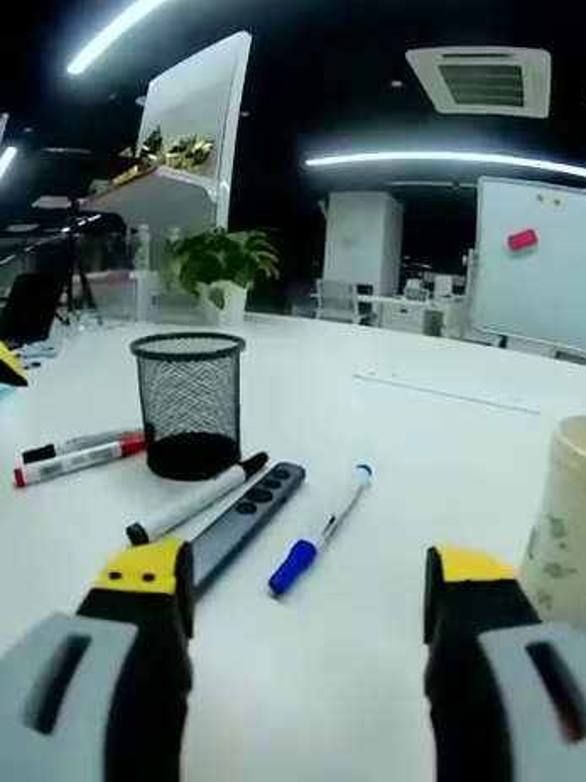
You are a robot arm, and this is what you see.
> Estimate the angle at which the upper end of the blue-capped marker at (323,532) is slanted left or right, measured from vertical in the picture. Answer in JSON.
{"direction": "right", "degrees": 40}
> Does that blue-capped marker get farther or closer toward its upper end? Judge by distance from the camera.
farther
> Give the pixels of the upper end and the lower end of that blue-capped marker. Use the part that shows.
(372,469) and (271,592)
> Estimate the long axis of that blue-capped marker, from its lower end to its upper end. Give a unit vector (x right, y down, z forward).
[0.50, -0.23, 0.83]
